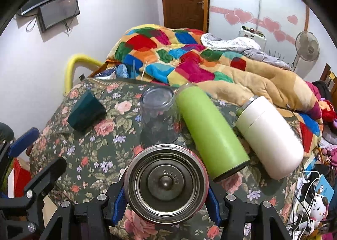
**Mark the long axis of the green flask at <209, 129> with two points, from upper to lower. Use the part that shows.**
<181, 85> and <232, 175>

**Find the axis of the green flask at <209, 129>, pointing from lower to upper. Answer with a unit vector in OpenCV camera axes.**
[-0.30, -0.73, 0.62]

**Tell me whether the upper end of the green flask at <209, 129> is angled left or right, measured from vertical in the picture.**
left

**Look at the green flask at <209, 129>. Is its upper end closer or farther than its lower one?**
farther

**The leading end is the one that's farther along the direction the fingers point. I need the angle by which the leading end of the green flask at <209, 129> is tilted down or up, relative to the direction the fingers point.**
up by 43 degrees

